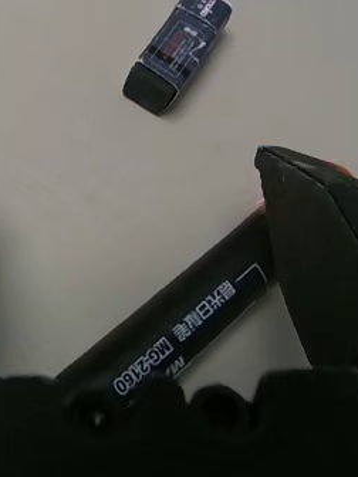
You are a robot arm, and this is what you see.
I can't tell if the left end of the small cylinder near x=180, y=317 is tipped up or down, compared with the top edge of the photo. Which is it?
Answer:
down
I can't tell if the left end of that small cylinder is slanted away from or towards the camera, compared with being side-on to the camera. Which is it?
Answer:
towards
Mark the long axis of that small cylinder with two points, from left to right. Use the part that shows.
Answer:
x=74, y=403 and x=284, y=231
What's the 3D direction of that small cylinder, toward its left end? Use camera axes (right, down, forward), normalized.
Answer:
x=-0.73, y=0.56, z=-0.40
